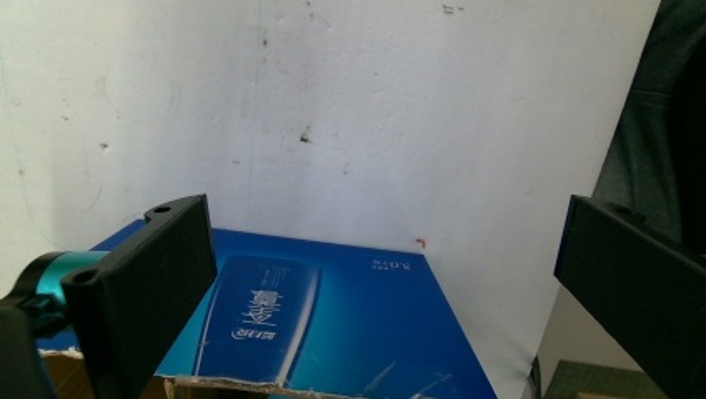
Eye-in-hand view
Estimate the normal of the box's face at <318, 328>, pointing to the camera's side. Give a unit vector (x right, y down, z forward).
x=0.17, y=-0.94, z=-0.29

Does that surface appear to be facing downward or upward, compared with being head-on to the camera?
upward

